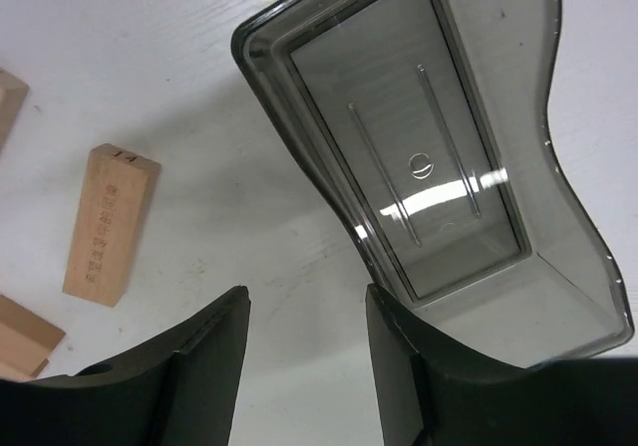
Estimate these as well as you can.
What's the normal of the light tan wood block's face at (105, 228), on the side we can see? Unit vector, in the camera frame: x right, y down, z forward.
(0.04, 0.41, -0.91)
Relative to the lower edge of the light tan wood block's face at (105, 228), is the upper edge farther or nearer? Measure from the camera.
nearer
